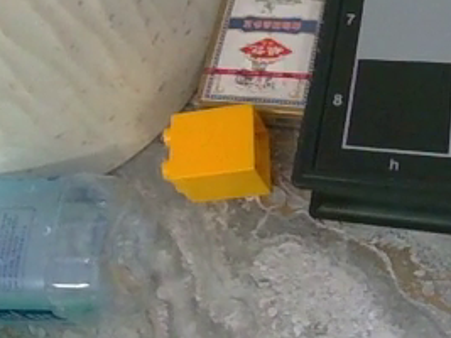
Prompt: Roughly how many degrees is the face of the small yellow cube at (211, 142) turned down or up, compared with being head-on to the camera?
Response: Up by 22 deg

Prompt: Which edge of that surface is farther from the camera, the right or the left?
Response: Left

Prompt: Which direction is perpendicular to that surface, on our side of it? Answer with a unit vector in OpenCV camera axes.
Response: (-0.31, -0.32, -0.90)

